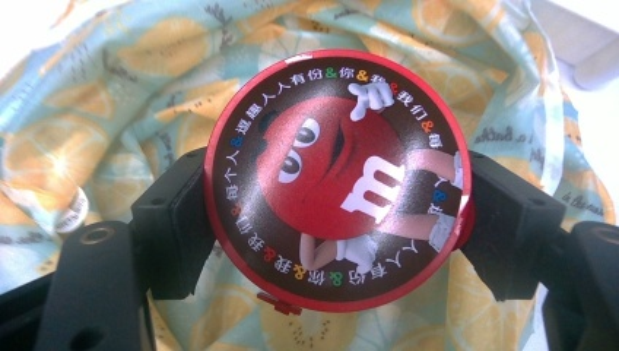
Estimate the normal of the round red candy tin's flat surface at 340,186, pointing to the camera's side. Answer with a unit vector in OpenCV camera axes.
x=-0.07, y=-0.10, z=-0.99

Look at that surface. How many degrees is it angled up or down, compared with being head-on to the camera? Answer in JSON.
{"direction": "up", "degrees": 4}

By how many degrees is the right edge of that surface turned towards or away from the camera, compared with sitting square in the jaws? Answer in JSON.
{"direction": "towards", "degrees": 4}

